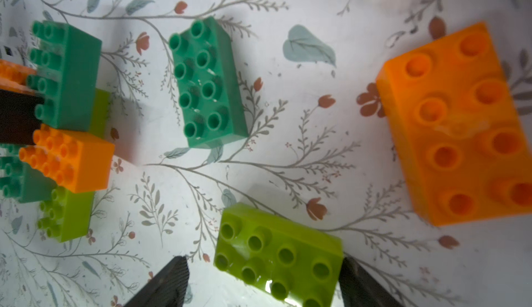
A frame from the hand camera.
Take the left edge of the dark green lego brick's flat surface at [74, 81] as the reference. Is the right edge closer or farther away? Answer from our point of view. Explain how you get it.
Normal (right, down, forward): (0.87, 0.27, -0.42)
Result: farther away
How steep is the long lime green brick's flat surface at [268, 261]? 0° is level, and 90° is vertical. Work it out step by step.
Normal (right, down, forward): (-0.27, -0.08, -0.96)
Up: (-0.33, -0.02, -0.94)
Result: 4 degrees
